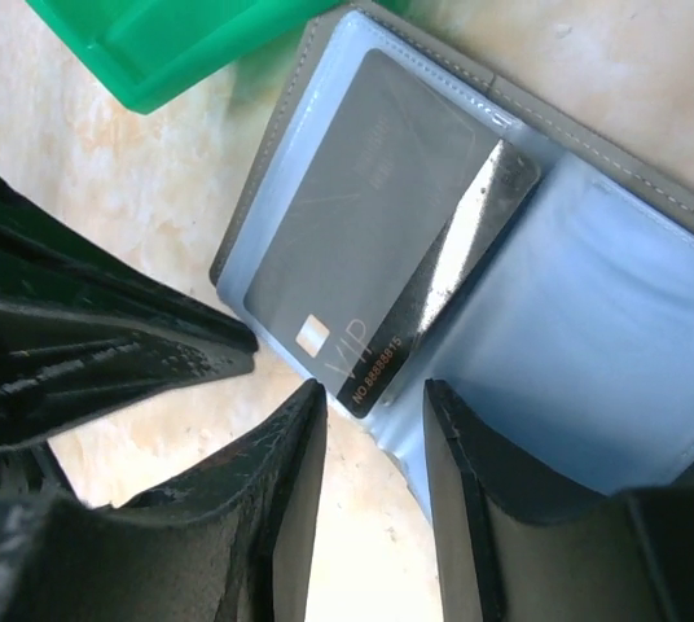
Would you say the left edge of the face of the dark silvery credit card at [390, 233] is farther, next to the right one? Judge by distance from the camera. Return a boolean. True
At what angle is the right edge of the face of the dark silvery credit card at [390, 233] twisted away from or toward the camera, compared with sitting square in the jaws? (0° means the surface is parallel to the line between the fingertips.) 33 degrees toward.
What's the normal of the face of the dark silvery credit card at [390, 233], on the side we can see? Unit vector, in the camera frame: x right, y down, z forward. (-0.60, 0.08, -0.79)
